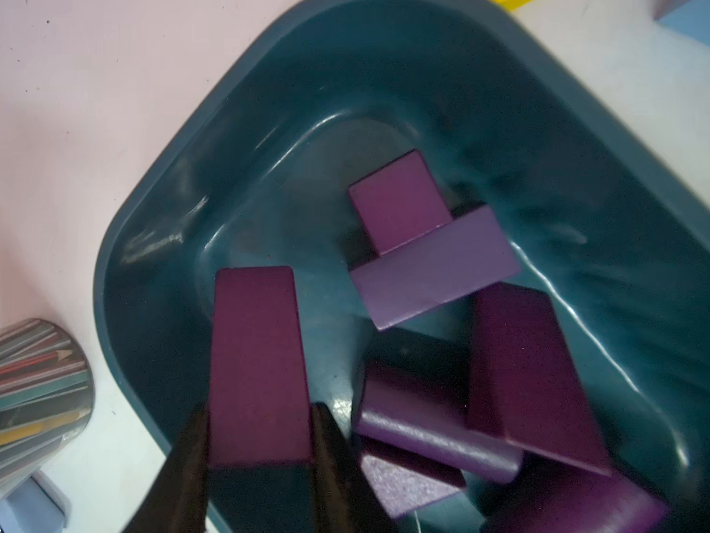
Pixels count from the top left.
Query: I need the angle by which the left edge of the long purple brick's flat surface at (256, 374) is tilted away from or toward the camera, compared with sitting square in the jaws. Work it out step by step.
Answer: Normal (right, down, forward): x=0.13, y=-0.56, z=-0.82
Line between the fingertips: x=0.96, y=-0.01, z=0.29
Result: 6° away
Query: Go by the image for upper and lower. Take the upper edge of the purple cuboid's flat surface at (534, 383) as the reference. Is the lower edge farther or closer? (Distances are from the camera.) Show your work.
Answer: Normal (right, down, forward): x=0.14, y=-0.57, z=-0.81
Result: Closer
